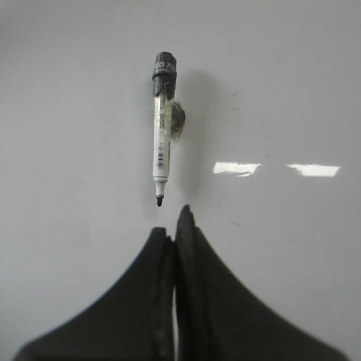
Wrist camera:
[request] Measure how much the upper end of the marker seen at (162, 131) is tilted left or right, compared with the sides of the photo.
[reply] 2 deg right
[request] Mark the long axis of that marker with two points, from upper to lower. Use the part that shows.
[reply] (165, 52) and (159, 206)
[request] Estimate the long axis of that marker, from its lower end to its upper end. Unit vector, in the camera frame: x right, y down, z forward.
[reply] [0.05, -0.98, -0.21]
